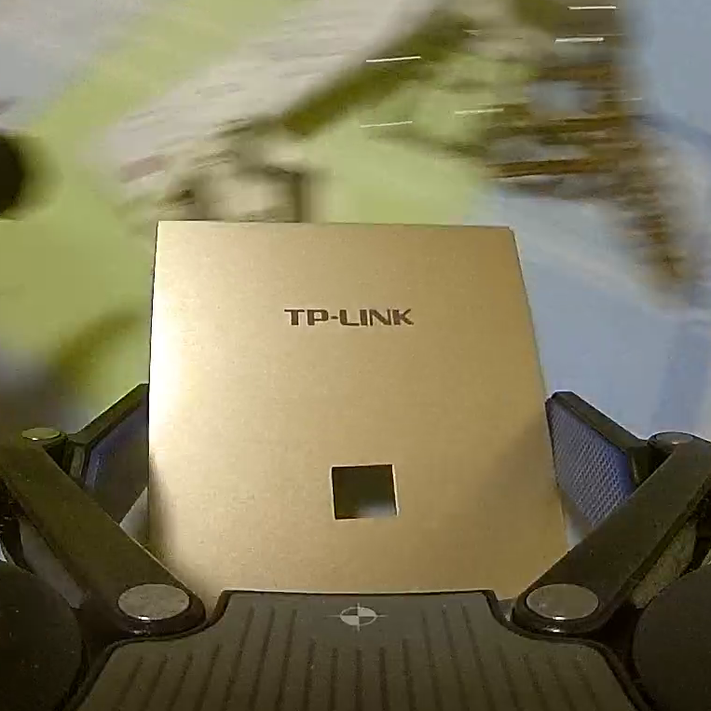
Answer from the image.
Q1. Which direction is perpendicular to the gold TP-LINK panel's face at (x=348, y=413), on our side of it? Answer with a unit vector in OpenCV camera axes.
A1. x=0.18, y=-0.37, z=-0.91

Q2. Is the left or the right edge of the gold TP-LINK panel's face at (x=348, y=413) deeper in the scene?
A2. Right

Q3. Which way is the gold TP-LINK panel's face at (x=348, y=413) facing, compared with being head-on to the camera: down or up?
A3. Up

